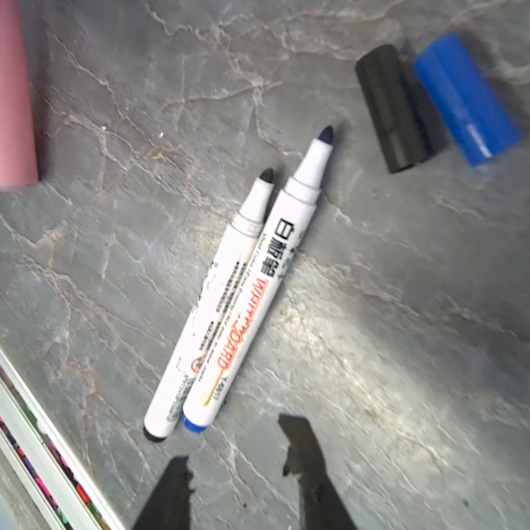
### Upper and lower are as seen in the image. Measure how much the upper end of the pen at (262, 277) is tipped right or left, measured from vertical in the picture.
24° right

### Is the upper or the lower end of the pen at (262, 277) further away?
Lower

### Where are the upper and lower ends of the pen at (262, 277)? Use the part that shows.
(330, 127) and (192, 431)

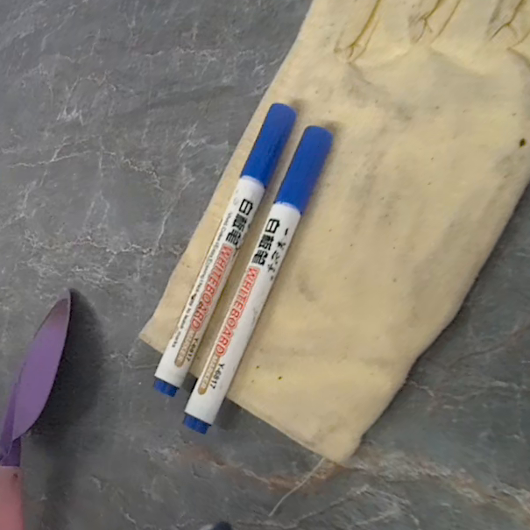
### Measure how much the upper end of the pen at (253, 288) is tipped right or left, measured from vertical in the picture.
23° right

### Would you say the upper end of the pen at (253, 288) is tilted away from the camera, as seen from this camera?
Yes

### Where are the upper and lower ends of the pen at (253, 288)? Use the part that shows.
(322, 127) and (193, 430)

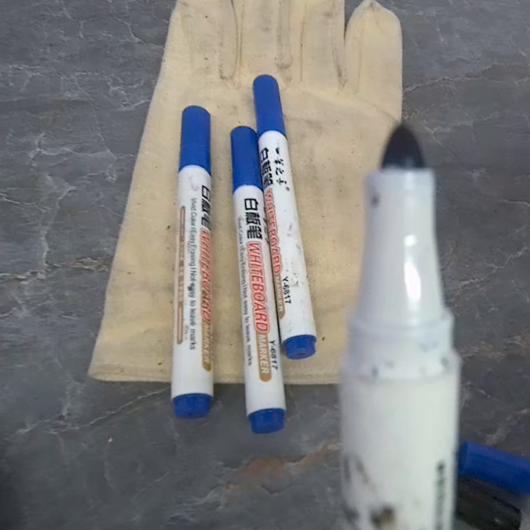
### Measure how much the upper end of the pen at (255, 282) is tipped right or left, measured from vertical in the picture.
5° left

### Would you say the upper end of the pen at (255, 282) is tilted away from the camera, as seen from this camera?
Yes

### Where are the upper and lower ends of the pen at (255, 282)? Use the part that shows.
(242, 127) and (267, 432)

